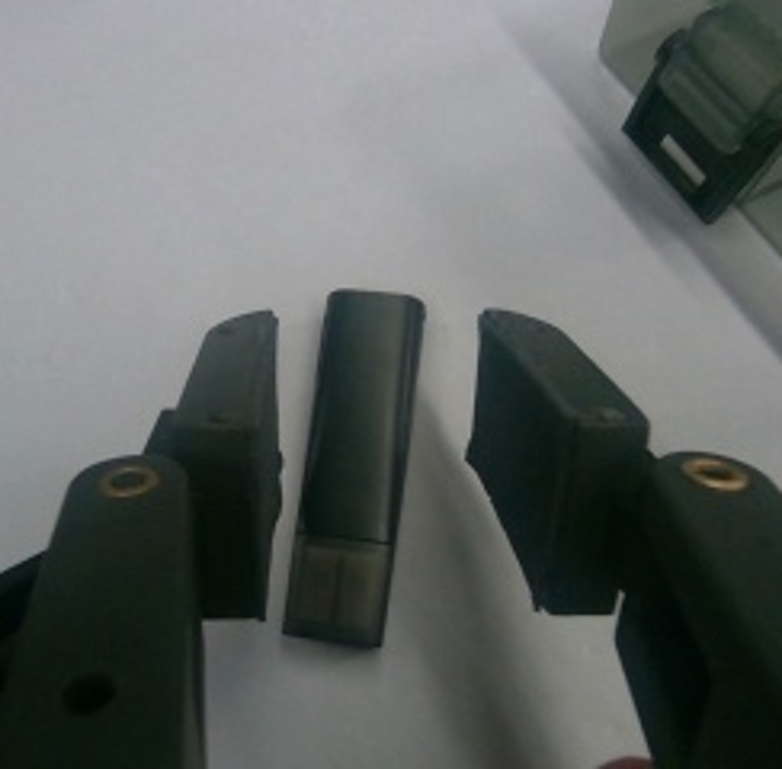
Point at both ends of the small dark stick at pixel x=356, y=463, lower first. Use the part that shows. x=332, y=643 and x=379, y=292
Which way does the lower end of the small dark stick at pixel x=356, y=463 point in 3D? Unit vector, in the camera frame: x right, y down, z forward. [-0.11, 0.93, -0.35]
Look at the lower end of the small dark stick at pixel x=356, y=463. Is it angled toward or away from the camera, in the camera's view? toward
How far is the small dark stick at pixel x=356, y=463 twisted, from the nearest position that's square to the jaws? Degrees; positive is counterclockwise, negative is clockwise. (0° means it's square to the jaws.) -10
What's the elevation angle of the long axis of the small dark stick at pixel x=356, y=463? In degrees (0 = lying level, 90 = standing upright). 2 deg
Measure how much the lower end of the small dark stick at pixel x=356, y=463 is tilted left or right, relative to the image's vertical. 8 deg left
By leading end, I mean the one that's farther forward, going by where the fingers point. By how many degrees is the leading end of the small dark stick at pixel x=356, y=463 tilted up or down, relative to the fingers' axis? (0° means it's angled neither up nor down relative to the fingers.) 53 deg up
